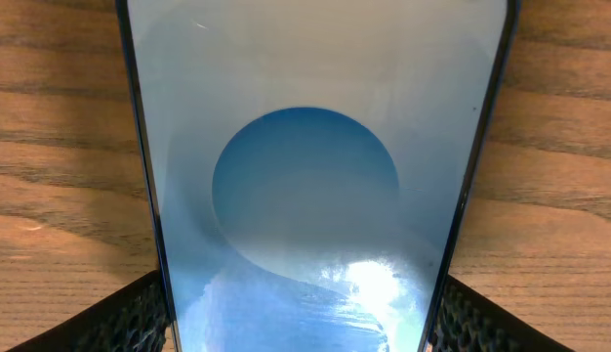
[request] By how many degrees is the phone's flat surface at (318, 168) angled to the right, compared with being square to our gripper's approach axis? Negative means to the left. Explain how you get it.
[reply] Normal (right, down, forward): x=0.02, y=0.37, z=-0.93
Fingers: x=-0.01, y=-0.44, z=0.90
Result: 0
